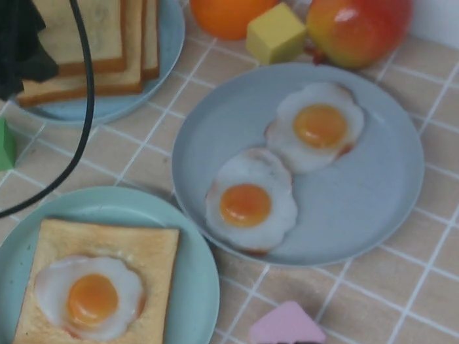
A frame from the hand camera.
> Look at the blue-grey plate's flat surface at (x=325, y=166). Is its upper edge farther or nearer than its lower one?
farther
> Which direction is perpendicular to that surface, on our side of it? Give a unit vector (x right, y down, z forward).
(0.01, -0.49, -0.87)
